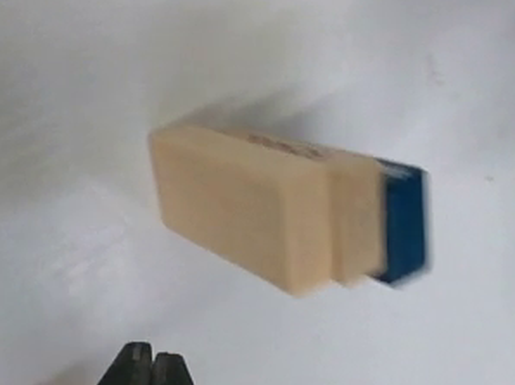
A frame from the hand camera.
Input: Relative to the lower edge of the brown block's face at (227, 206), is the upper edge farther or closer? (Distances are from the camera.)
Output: Closer
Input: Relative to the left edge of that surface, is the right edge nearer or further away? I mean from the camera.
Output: Nearer
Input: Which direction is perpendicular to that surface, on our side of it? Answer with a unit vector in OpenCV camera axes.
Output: [-0.77, 0.26, -0.59]
